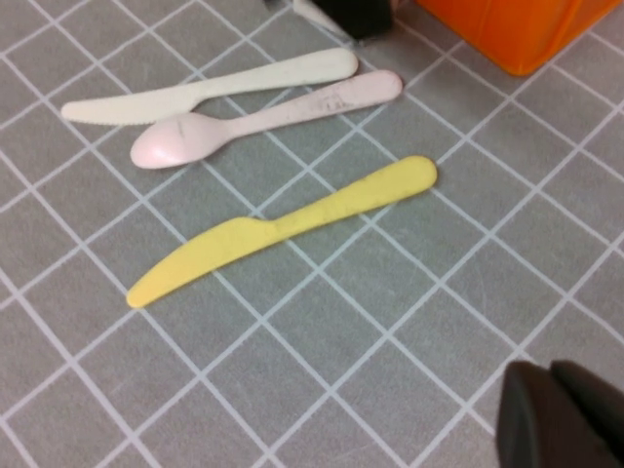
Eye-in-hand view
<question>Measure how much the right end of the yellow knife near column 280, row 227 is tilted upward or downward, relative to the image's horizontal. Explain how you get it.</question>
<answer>Ends: right column 435, row 167; left column 121, row 287
Result: 21 degrees up.</answer>
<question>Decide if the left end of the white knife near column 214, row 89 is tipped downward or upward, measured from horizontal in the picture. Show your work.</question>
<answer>Ends: left column 65, row 124; right column 356, row 55
Result: Down.</answer>
